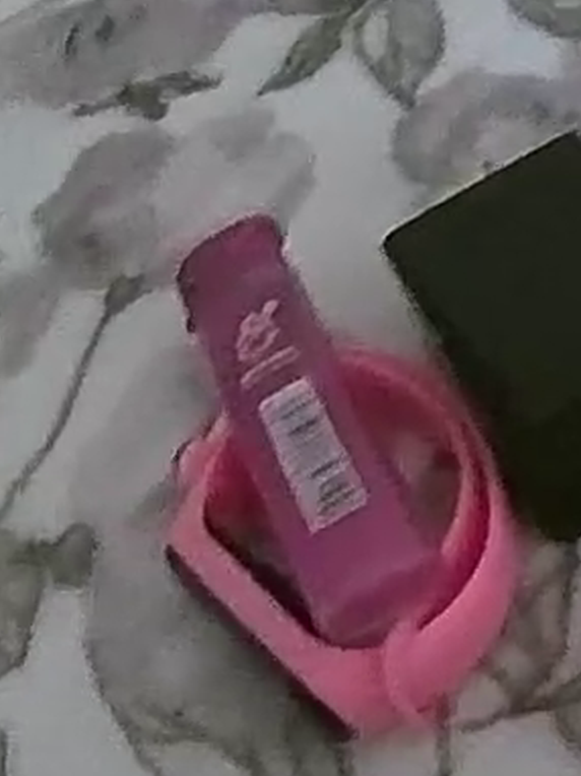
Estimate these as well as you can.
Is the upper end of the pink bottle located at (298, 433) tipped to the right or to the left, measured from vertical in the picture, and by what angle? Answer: 22° left
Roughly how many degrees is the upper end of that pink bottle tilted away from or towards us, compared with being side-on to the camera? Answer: 42° away
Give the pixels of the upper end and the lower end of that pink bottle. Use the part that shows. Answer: (221, 227) and (385, 636)
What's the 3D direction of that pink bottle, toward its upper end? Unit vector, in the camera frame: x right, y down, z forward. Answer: (-0.29, -0.67, 0.68)
